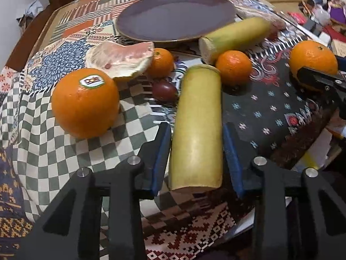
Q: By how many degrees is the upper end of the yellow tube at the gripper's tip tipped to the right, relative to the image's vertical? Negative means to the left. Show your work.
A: Ends: upper (x=201, y=64); lower (x=195, y=193)
Result: 3
